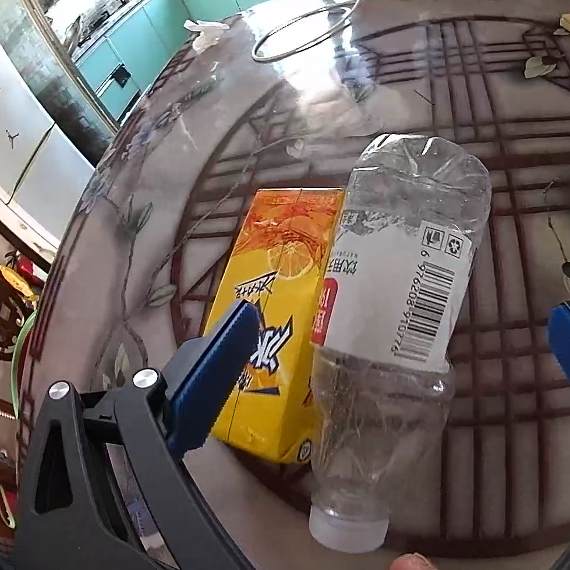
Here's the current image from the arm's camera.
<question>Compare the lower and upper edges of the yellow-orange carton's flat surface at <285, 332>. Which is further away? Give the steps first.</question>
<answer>Normal (right, down, forward): x=-0.46, y=-0.40, z=-0.79
Result: the upper edge</answer>
